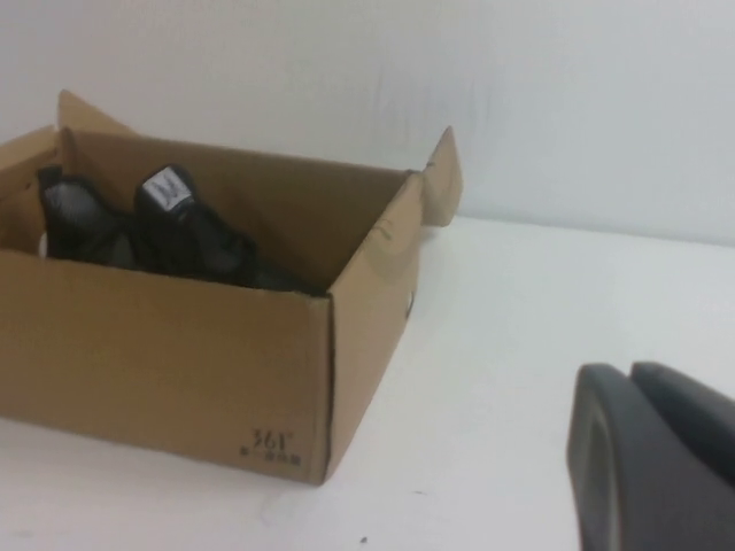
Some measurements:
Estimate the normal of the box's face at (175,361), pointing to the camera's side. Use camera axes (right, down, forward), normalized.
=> [-0.26, 0.47, -0.84]
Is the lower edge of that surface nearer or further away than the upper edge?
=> Further away.
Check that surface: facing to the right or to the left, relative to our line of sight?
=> To the left.
